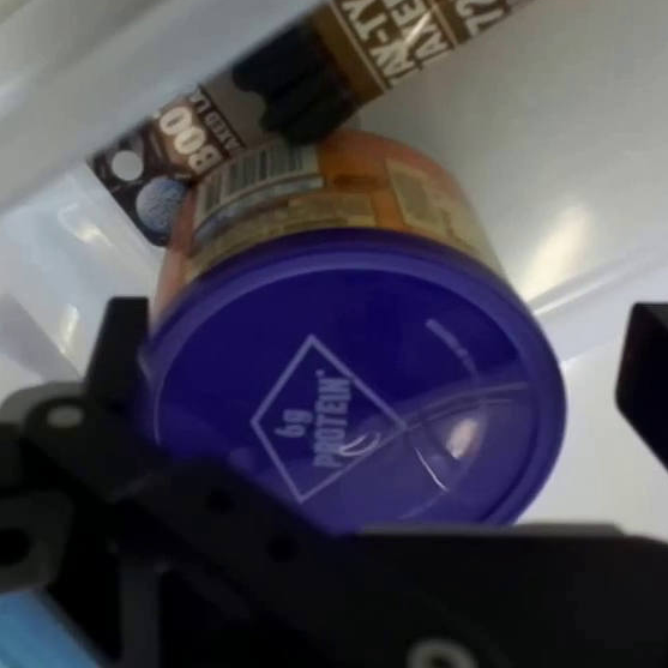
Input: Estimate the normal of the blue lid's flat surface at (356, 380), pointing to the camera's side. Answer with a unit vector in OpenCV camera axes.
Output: [0.05, 0.48, -0.87]
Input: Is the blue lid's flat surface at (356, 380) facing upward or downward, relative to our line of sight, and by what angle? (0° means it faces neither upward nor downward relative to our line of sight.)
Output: Down by 32 deg.
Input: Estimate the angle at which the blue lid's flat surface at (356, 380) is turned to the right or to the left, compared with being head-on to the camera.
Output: Right by 5 deg.
